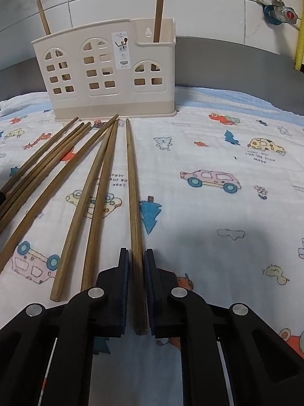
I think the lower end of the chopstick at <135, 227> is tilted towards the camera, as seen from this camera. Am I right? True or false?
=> true
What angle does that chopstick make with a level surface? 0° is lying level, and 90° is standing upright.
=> 0°
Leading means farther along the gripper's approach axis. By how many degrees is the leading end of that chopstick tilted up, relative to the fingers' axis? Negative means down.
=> 35
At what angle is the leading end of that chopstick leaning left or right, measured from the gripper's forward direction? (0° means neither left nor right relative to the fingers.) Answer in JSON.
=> {"direction": "left", "degrees": 3}
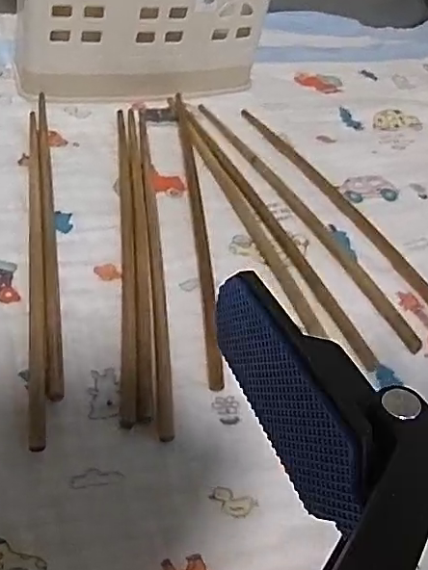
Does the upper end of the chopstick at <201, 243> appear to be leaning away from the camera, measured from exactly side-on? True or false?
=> true
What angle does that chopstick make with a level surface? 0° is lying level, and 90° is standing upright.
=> 2°
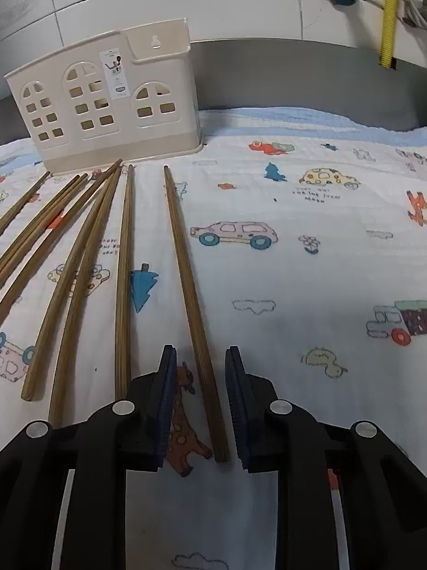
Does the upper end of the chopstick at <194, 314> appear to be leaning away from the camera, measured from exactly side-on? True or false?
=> true
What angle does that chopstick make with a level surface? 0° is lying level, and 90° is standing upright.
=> 1°
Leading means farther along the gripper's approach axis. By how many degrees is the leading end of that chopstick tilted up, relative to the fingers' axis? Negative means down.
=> 36
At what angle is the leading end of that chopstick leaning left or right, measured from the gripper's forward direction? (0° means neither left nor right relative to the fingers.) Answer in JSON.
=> {"direction": "left", "degrees": 12}
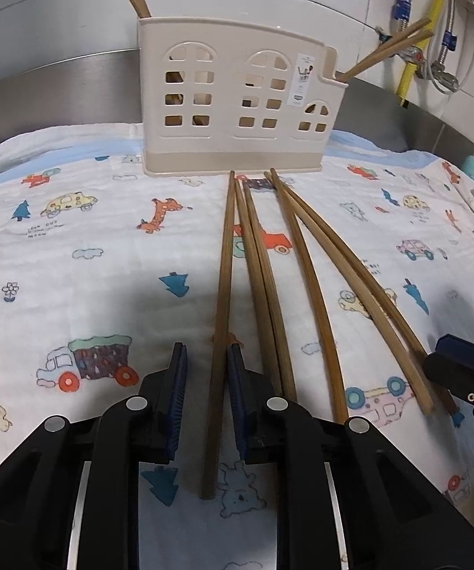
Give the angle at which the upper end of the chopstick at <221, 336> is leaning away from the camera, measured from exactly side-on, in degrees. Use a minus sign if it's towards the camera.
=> 39
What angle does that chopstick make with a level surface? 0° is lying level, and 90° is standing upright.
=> 1°
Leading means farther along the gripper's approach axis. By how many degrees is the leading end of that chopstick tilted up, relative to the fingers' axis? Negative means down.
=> 38
